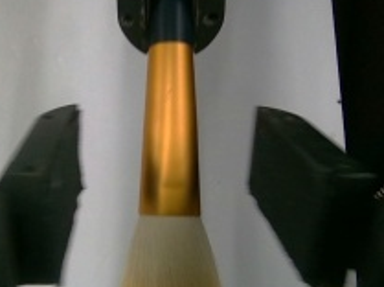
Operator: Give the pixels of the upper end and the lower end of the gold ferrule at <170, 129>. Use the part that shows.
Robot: <169, 43> and <170, 215>
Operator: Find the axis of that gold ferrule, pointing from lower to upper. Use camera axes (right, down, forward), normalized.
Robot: (-0.01, -0.98, 0.20)
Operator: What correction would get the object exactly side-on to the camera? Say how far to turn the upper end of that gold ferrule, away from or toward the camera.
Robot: turn it 14 degrees toward the camera
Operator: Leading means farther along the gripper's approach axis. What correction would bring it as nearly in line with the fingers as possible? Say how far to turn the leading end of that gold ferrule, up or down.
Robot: turn it 60 degrees down
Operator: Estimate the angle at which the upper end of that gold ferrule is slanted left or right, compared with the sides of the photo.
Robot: 0 degrees
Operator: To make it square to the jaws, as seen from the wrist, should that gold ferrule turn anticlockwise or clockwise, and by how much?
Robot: turn it 1 degree anticlockwise
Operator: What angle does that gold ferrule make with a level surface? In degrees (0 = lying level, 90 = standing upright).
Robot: 2 degrees
